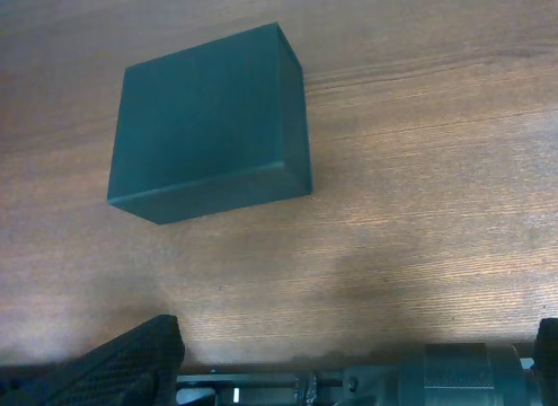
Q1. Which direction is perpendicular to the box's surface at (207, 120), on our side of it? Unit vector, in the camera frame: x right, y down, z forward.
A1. x=-0.41, y=-0.31, z=-0.85

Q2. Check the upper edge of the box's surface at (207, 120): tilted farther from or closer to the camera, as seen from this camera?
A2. Farther

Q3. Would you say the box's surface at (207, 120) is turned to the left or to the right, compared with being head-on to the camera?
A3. Left

